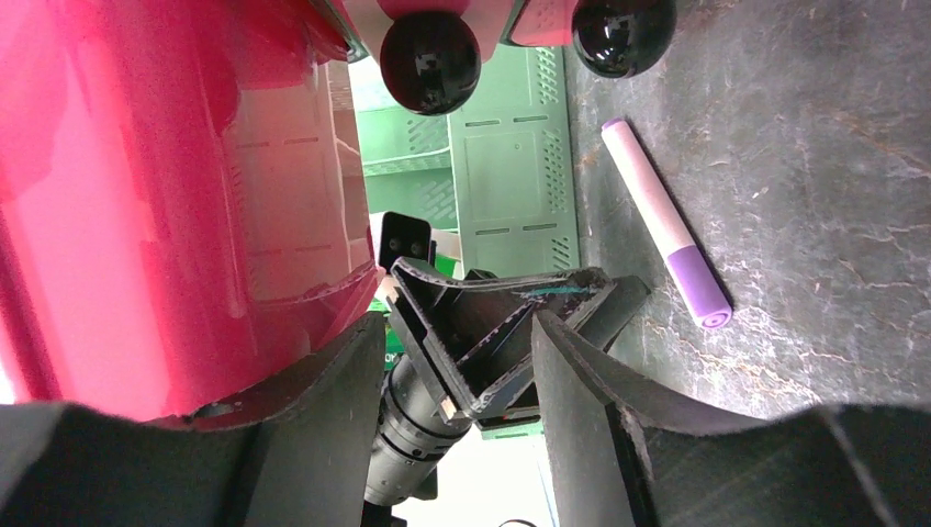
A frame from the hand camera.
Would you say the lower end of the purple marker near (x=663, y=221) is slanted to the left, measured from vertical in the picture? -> nope
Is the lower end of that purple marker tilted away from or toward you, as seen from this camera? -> toward
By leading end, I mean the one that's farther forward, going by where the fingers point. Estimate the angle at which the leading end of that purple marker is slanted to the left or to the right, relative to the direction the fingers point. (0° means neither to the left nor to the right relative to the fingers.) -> 5° left
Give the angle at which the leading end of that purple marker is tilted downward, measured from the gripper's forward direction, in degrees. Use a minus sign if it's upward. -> 2
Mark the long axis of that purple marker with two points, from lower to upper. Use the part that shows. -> (x=718, y=327) and (x=610, y=121)
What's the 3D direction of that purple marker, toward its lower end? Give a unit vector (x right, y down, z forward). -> x=0.09, y=0.74, z=-0.66
